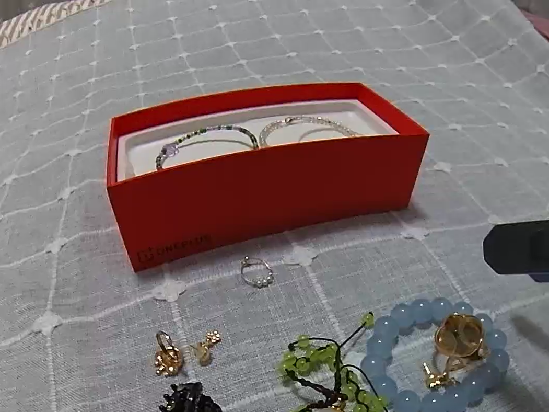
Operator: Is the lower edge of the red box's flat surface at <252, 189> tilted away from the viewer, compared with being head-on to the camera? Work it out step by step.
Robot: Normal (right, down, forward): (0.31, 0.54, -0.78)
Result: Yes
